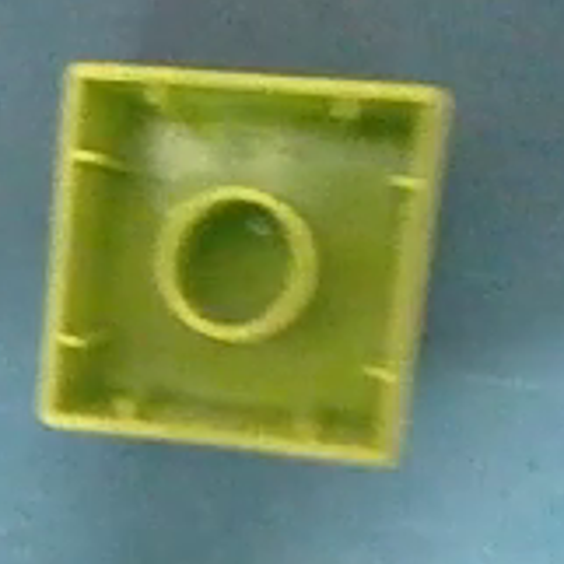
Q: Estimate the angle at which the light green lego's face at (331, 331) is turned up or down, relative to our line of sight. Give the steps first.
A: Normal (right, down, forward): [-0.09, 0.00, -1.00]
Result: Down by 2 degrees.
